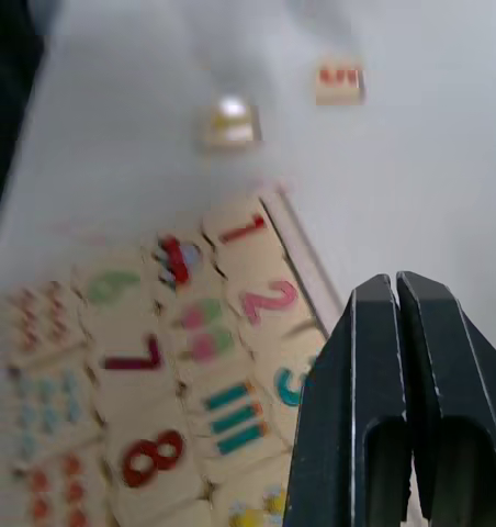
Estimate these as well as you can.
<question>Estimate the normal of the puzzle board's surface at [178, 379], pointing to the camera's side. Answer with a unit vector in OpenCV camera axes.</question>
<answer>(-0.24, -0.52, -0.82)</answer>
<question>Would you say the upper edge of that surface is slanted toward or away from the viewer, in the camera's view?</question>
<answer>Away from the viewer.</answer>
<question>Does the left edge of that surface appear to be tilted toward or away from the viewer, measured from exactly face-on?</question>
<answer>Away from the viewer.</answer>
